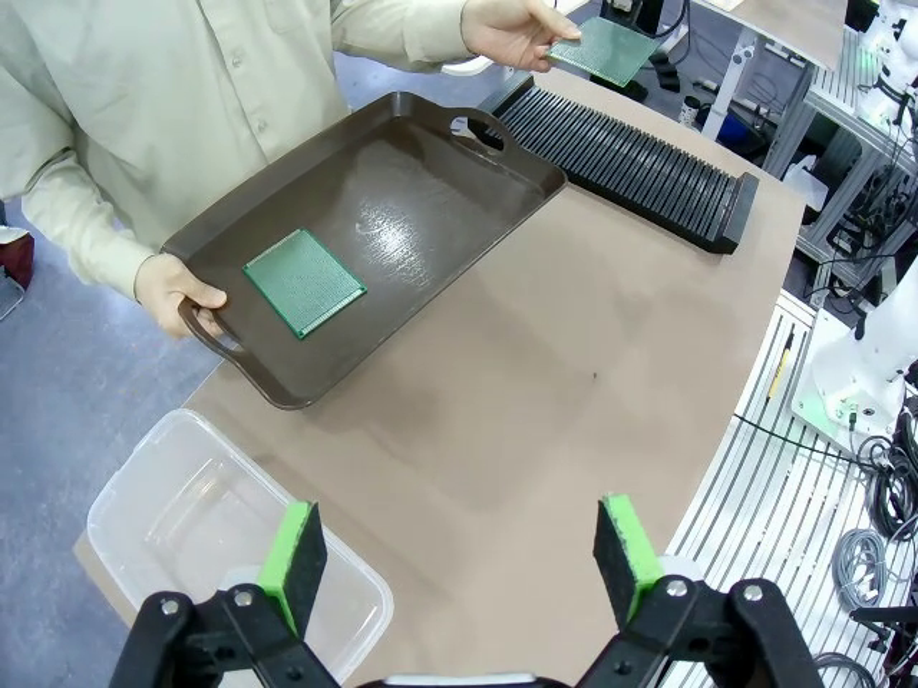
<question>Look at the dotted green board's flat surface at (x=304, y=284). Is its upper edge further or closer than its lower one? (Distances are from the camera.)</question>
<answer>further</answer>
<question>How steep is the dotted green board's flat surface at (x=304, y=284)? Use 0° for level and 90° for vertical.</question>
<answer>1 degree</answer>
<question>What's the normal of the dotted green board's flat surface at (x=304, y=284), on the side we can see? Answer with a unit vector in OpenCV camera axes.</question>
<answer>[-0.01, -0.46, -0.89]</answer>
